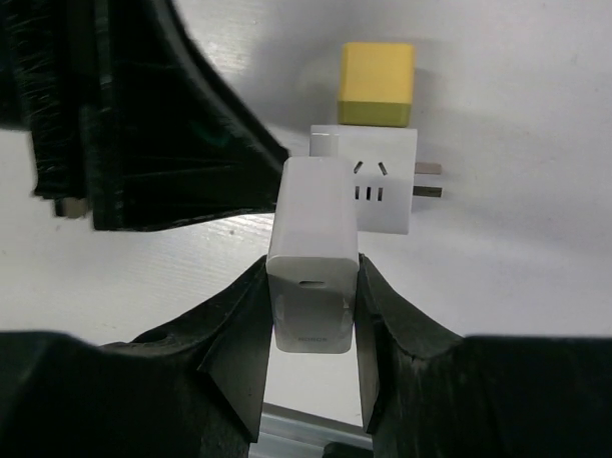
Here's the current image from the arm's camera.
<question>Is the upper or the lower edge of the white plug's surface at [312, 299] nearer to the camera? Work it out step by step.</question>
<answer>Normal (right, down, forward): (-0.03, 0.64, -0.77)
Result: the upper edge</answer>
